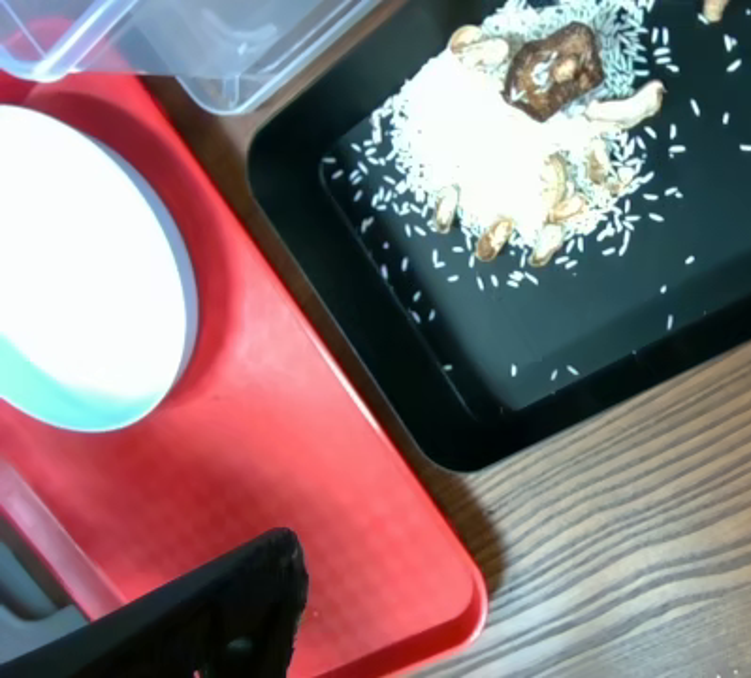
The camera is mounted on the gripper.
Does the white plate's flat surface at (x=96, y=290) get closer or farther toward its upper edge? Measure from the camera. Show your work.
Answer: Normal (right, down, forward): (-0.51, 0.29, -0.81)
Result: closer
